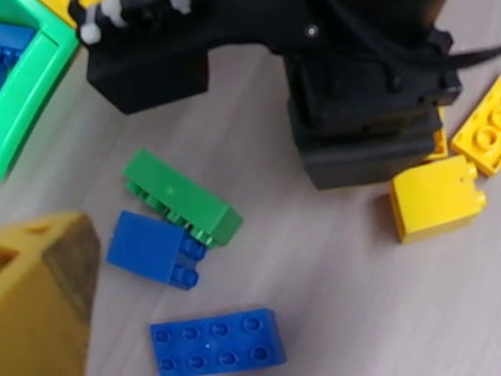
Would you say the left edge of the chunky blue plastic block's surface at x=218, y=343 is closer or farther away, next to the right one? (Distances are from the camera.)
Farther away.
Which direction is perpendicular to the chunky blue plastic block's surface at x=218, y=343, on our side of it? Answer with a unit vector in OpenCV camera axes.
(-0.23, -0.33, -0.91)
